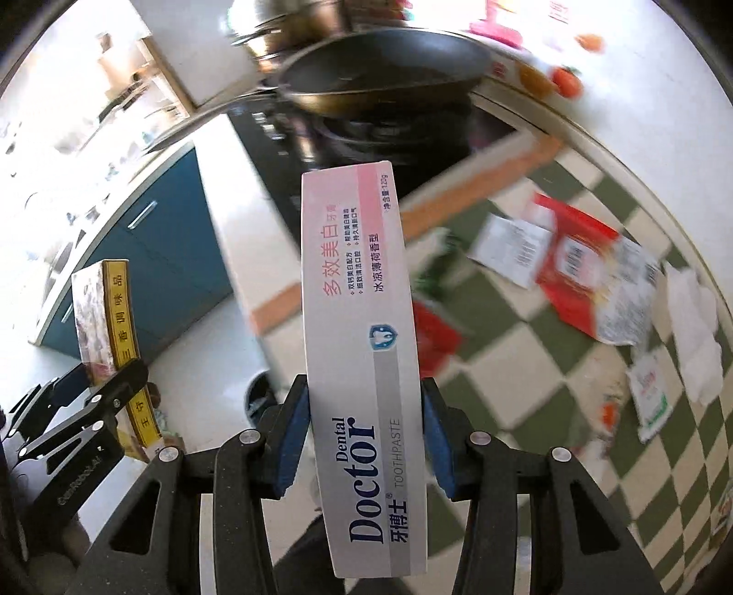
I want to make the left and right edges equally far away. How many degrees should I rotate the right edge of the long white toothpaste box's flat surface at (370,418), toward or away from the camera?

Turn it 5° away from the camera

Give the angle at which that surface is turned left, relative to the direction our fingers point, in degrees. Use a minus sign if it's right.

7

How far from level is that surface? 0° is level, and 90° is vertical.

10°

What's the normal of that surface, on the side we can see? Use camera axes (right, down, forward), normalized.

[-0.10, -0.28, -0.96]

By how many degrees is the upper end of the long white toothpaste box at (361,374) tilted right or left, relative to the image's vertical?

6° left

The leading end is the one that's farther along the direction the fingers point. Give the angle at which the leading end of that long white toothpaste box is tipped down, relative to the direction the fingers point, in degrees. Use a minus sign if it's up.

-62

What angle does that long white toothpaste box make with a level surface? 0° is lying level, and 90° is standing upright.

8°

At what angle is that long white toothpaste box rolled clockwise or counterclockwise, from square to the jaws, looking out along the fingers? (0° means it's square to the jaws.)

6° counterclockwise

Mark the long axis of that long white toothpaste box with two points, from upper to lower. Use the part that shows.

(342,163) and (382,579)

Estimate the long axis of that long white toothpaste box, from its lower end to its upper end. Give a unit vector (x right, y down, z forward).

[-0.10, -0.96, 0.28]

